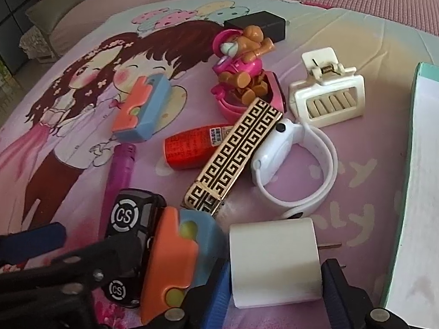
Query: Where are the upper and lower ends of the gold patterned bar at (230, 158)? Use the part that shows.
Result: (270, 103) and (193, 213)
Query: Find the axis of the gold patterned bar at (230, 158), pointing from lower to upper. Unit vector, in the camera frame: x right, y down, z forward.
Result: x=0.57, y=-0.81, z=0.12
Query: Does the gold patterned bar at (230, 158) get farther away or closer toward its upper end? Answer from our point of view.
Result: Farther away
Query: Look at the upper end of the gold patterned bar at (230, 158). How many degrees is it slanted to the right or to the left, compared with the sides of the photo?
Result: 35° to the right
